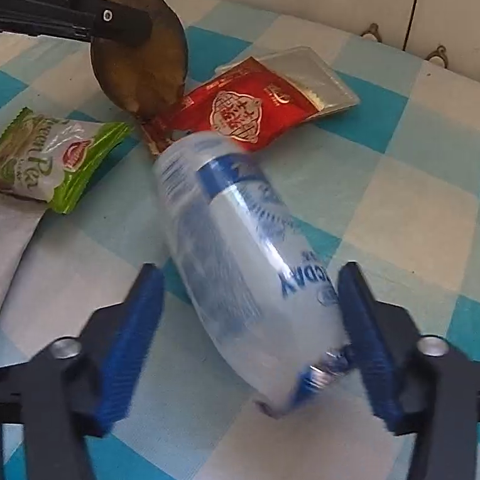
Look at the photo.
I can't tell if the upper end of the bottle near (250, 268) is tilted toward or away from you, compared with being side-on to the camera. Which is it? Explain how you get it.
Ends: upper (185, 137); lower (318, 395)
Axis, lower to upper (right, down, forward): x=-0.42, y=-0.83, z=0.36
Result: Away
